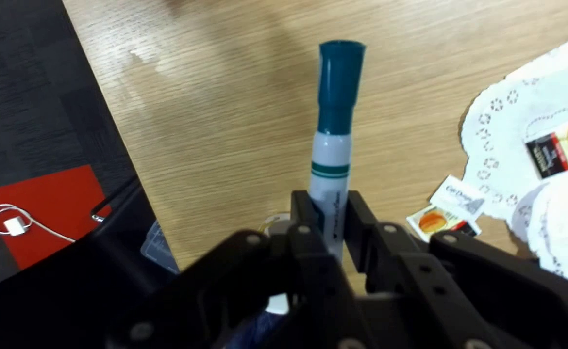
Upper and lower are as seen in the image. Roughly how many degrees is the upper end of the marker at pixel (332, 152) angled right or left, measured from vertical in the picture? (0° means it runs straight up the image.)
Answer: Right by 3 degrees.
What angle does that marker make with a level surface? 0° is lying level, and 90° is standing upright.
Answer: 1 degree.
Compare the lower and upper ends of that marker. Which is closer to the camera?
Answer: Upper.
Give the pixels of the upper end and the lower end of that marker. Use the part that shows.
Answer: (339, 40) and (326, 258)
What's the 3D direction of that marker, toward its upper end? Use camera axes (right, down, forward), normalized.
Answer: (0.00, -0.92, -0.38)
